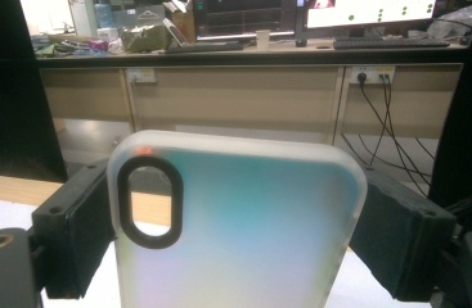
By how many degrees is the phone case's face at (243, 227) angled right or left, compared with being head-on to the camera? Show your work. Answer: Normal (right, down, forward): x=0.05, y=0.37, z=-0.93
Result: 4 deg right
